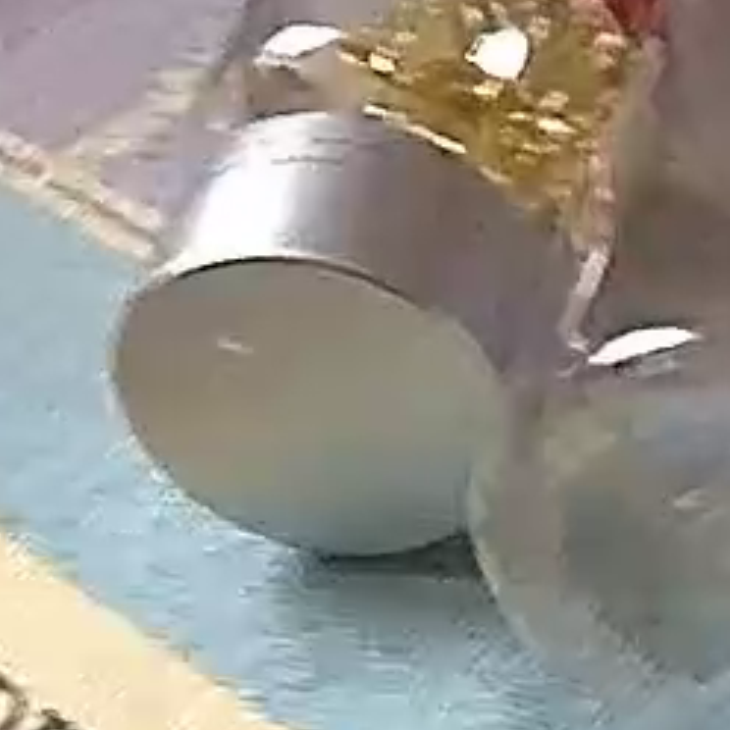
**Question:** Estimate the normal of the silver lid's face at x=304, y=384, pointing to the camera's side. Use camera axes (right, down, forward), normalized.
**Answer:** (-0.29, 0.65, -0.70)

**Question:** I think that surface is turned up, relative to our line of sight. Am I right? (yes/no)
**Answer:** No.

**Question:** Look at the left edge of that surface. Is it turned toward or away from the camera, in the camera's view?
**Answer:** Away.

